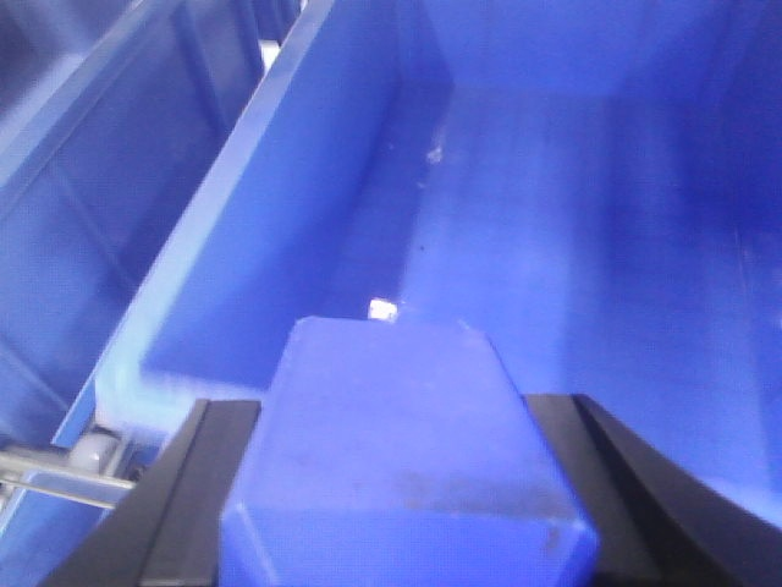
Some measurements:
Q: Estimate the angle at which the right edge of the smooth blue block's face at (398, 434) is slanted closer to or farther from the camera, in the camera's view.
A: farther from the camera by 3 degrees
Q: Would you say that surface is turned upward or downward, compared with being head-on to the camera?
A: upward
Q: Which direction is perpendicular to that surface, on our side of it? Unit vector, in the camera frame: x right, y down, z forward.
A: [0.03, -0.93, -0.37]
